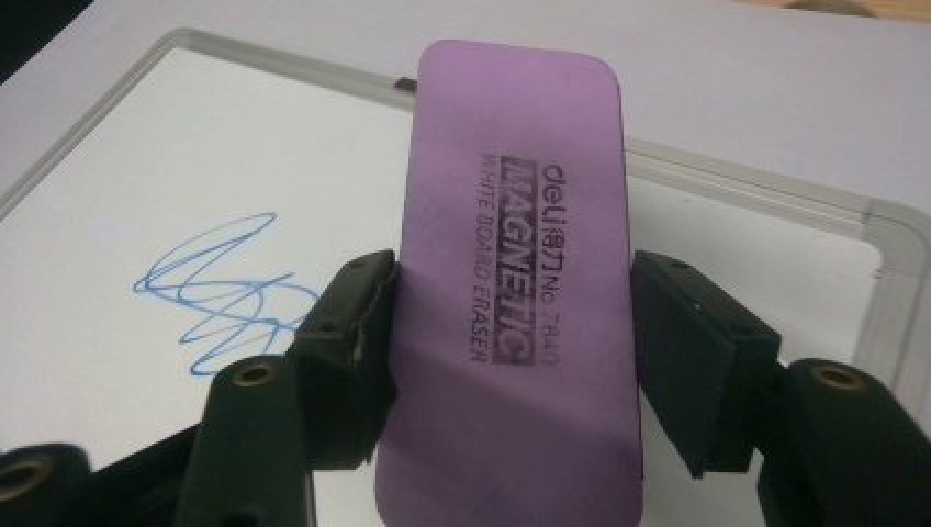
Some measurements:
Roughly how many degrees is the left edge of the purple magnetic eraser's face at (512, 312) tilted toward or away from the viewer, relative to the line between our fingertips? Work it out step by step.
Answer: Normal (right, down, forward): [0.00, -0.27, -0.96]
Line between the fingertips: [1.00, 0.01, 0.01]
Result: away by 1 deg
